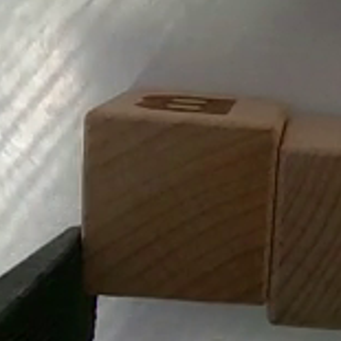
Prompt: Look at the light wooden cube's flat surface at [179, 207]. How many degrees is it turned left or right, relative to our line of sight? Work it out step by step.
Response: Normal (right, down, forward): (-0.16, 0.22, -0.96)
Result: 9 deg left.

